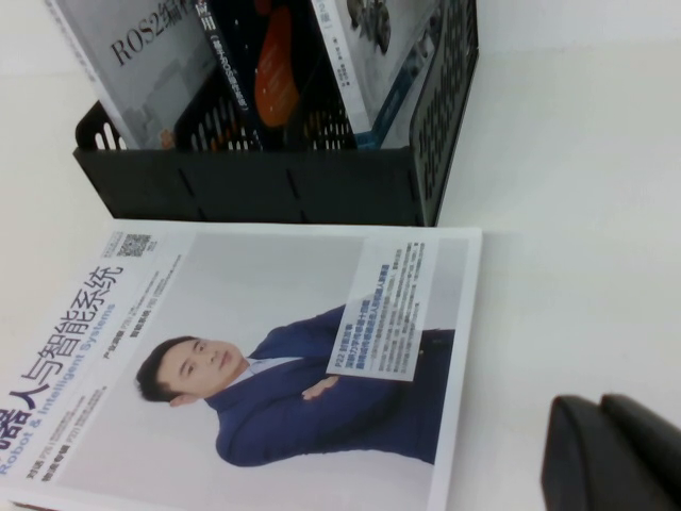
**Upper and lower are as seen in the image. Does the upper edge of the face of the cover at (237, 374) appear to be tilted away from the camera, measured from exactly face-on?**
yes

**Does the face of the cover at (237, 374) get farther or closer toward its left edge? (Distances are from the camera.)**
farther

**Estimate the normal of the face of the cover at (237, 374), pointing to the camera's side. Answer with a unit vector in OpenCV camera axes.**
[-0.19, -0.68, -0.70]

